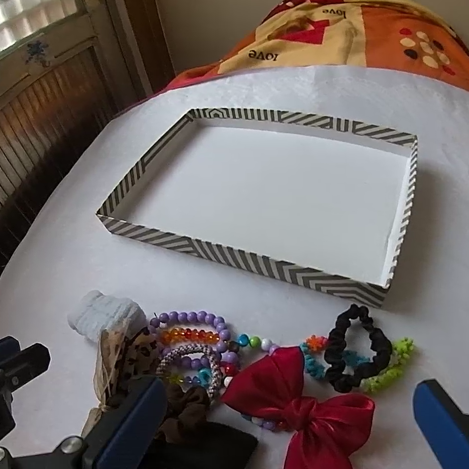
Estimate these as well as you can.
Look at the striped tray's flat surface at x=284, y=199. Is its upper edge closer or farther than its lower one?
farther
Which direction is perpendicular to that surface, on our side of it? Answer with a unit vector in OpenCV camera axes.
(-0.22, -0.65, -0.73)
